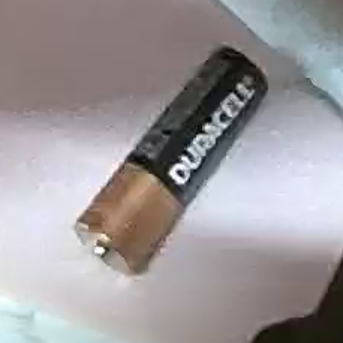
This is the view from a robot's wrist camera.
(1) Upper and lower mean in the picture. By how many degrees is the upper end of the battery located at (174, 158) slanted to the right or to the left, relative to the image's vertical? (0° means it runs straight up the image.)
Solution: 36 degrees to the right
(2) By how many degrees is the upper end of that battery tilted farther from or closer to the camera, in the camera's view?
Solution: 18 degrees farther from the camera
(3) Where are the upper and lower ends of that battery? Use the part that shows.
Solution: (249, 58) and (101, 259)
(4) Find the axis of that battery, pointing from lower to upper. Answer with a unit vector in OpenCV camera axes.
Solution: [0.58, -0.76, 0.29]
